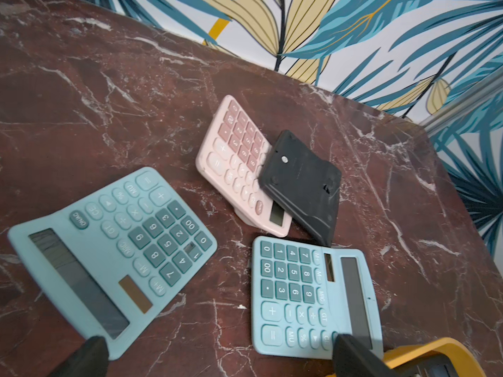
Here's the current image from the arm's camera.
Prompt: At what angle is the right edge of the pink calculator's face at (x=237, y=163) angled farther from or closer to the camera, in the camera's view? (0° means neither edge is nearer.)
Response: farther by 50 degrees

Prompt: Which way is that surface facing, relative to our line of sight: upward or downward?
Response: up

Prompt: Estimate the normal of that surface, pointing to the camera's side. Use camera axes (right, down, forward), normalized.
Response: [0.76, -0.26, -0.59]

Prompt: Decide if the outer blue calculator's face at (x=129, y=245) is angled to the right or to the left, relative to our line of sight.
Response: right

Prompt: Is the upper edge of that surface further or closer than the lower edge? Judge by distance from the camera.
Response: further

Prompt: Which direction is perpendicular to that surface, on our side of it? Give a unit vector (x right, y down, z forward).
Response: [0.56, -0.53, -0.63]

